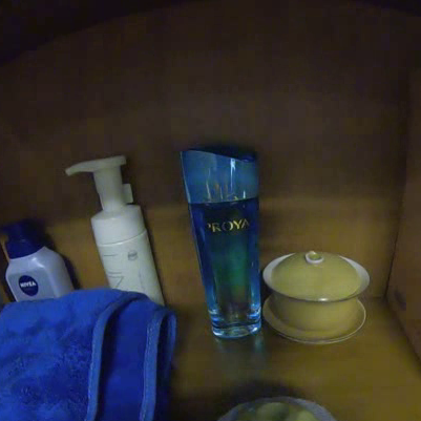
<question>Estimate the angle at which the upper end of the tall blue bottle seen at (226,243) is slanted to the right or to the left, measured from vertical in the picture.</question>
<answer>To the left by 4°.</answer>
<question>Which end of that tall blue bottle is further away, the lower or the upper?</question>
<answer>The lower end.</answer>
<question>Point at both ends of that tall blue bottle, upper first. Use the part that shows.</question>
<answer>(220,147) and (235,339)</answer>
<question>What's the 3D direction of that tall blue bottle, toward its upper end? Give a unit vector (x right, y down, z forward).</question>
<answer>(-0.08, -0.97, -0.24)</answer>
